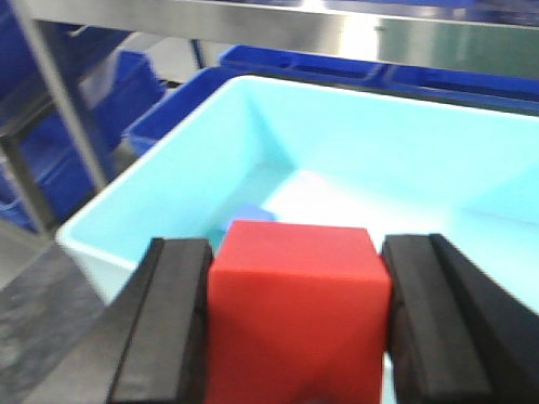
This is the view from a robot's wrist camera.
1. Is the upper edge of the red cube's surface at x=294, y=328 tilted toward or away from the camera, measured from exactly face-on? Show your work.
Normal (right, down, forward): (-0.06, 0.42, -0.91)
Result: toward the camera
